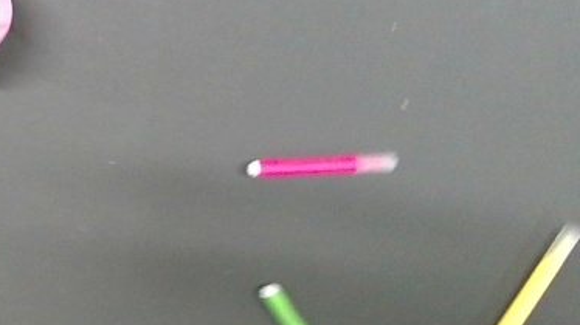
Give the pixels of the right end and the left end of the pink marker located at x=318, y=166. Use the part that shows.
x=398, y=162 and x=245, y=169
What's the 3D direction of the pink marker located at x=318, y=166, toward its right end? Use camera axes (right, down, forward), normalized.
(0.95, -0.05, 0.30)
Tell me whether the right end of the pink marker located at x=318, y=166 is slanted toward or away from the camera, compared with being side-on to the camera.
away
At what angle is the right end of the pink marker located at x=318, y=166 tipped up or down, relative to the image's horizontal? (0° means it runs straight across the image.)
3 degrees up
